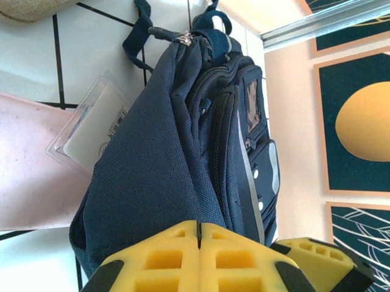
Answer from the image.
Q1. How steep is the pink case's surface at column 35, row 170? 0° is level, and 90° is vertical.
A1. 1 deg

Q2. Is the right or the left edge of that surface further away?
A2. Right

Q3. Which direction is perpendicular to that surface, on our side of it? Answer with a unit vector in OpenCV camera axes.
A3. (0.78, -0.05, -0.63)

